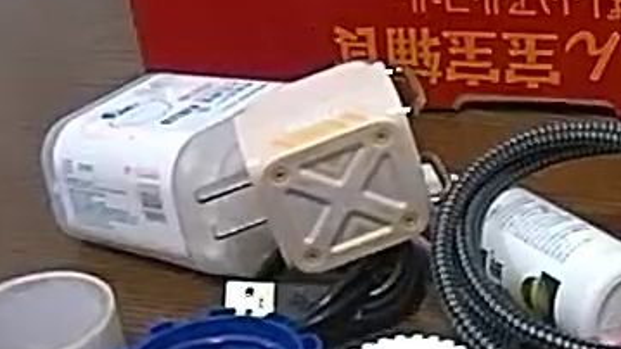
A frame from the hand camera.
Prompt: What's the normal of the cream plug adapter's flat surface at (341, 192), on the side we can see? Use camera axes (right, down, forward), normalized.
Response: [0.17, 0.51, -0.84]

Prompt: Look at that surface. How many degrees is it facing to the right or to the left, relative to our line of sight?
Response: 13° right

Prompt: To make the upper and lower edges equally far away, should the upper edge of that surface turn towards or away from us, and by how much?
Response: Turn it 32° away from us

